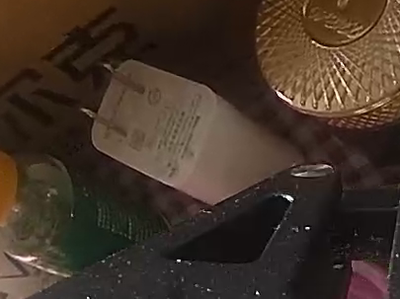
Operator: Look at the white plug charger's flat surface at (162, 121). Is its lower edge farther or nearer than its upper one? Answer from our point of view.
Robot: nearer
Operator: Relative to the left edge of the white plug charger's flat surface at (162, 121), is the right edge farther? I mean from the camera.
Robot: no
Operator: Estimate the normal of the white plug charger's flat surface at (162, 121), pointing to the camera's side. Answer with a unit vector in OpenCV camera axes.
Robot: x=-0.59, y=-0.29, z=-0.76
